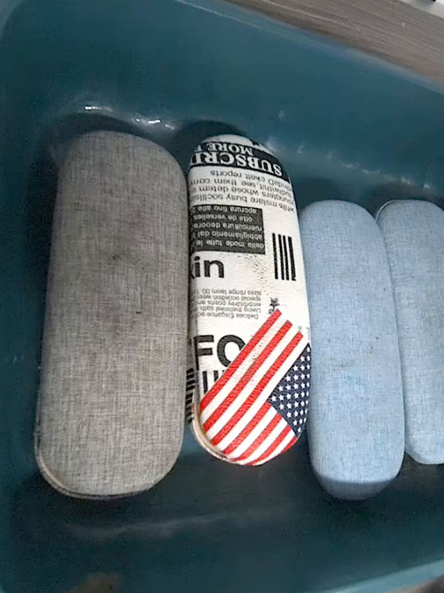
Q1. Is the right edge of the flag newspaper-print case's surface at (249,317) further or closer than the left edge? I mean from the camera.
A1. Further.

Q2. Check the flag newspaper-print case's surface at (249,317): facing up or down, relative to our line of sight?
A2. Up.

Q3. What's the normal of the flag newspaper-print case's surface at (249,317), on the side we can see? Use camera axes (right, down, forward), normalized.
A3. x=0.30, y=-0.23, z=-0.92

